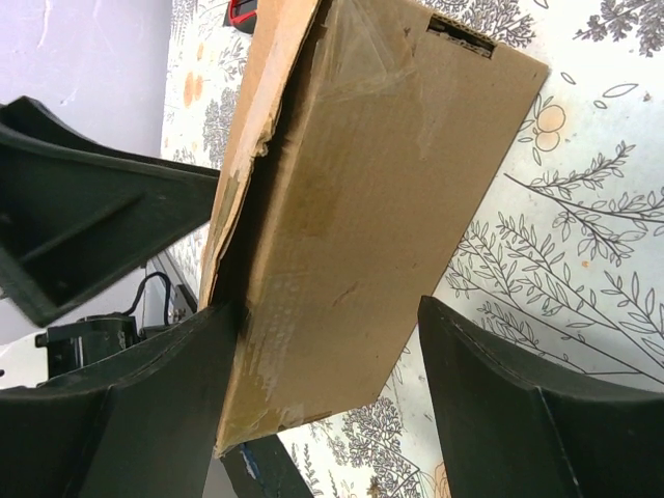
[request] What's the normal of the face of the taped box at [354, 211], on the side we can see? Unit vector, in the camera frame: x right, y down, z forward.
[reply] [0.49, 0.53, -0.69]
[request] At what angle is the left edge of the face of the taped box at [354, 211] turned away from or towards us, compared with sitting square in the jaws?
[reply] towards by 30°
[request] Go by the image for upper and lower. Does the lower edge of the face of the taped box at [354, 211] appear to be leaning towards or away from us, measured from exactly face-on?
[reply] away
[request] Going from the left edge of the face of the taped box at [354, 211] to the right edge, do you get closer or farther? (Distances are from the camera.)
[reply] farther
